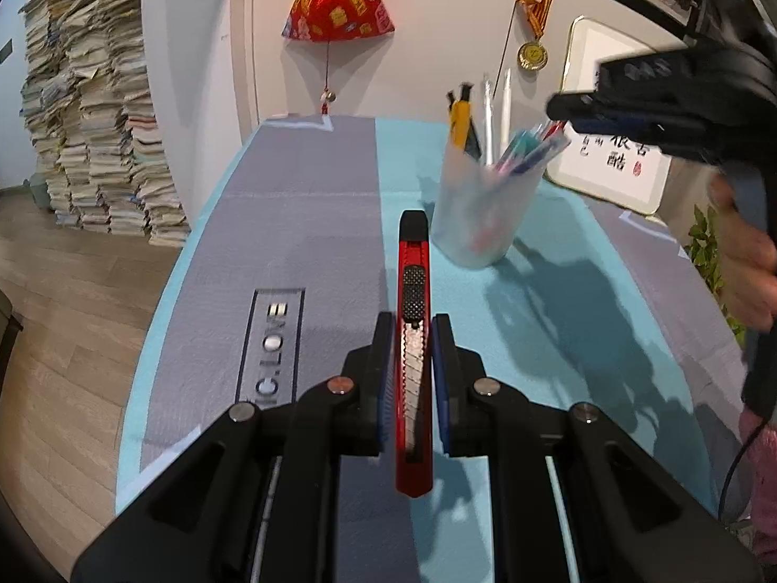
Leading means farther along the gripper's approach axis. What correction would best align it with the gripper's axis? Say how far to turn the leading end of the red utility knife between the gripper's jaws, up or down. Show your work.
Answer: Ends: upper (413,210); lower (414,497)
Axis, lower to upper (right, down, forward): [0.04, -0.87, 0.49]
Fingers: [0.07, -0.41, 0.91]
Result: Turn it 36 deg down.
